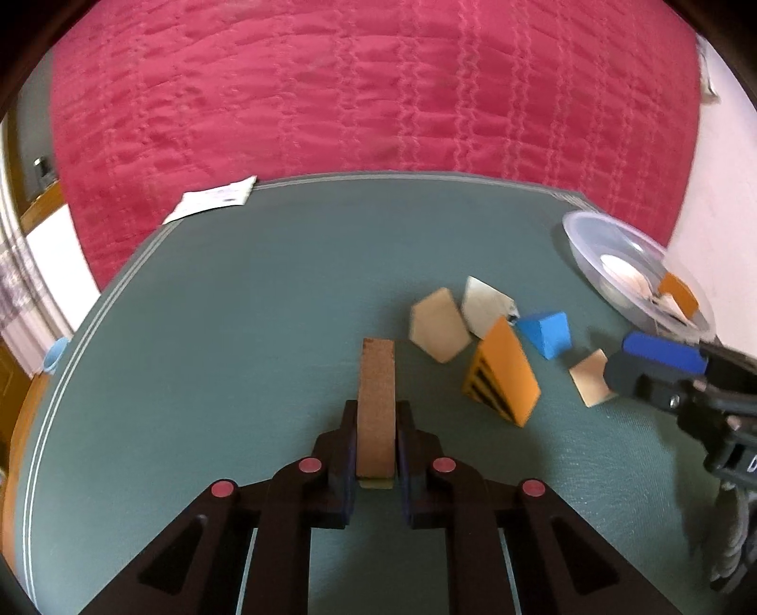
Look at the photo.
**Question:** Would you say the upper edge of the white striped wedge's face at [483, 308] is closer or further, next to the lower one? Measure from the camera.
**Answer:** closer

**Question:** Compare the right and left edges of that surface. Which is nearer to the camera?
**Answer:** the right edge

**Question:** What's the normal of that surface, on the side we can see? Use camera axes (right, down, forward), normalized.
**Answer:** (-0.71, 0.46, -0.53)

